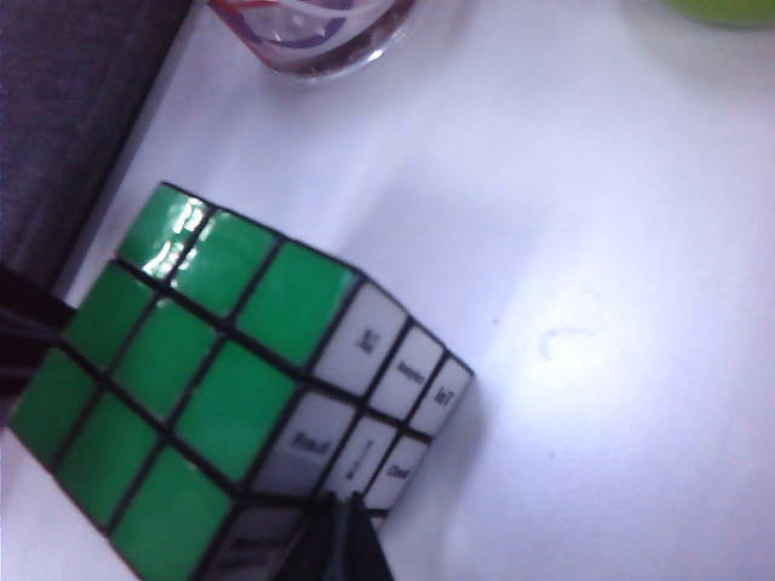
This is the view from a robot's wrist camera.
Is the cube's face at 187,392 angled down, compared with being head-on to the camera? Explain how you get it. Normal (right, down, forward): x=-0.39, y=-0.30, z=-0.87
Result: No.
